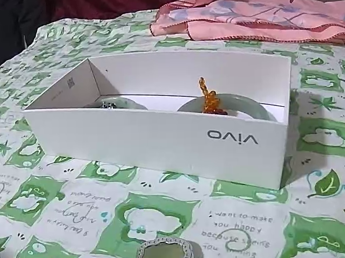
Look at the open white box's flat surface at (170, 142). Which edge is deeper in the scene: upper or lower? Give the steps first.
Normal (right, down, forward): (-0.36, 0.58, -0.73)
Result: Lower
